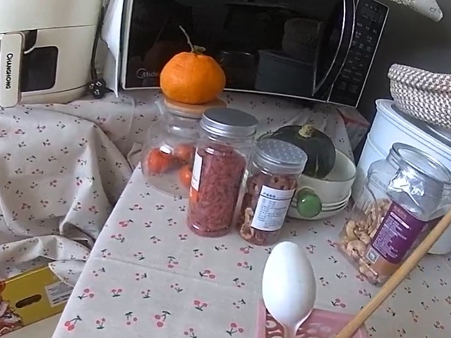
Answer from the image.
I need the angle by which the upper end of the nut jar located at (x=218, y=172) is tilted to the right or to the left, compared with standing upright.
1° to the right
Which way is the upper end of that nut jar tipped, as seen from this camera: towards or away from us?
towards us
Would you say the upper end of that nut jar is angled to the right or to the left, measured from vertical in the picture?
to the right
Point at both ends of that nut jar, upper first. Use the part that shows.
(x=231, y=108) and (x=206, y=236)
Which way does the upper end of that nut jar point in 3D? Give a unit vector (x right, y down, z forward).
[0.17, -0.88, -0.45]
